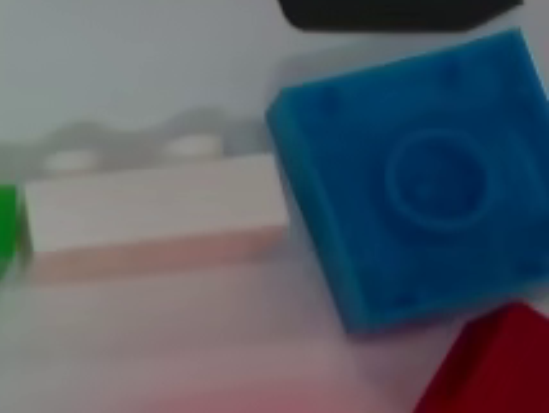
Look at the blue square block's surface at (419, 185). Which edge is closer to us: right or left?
the left edge
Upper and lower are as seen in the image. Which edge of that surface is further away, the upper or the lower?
the upper edge
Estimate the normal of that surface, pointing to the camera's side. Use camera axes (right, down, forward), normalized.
[0.24, -0.23, -0.94]
